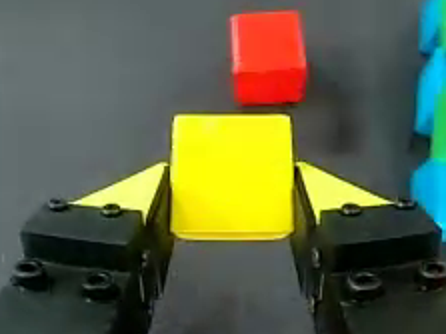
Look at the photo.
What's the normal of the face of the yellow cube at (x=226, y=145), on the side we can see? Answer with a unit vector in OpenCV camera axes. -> [0.05, -0.44, -0.90]
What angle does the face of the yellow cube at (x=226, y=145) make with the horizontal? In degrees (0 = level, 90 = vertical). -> 10°.
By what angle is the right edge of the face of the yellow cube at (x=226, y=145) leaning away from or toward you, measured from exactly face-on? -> Away by 4°.
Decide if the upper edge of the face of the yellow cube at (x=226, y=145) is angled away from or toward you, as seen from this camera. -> Away.
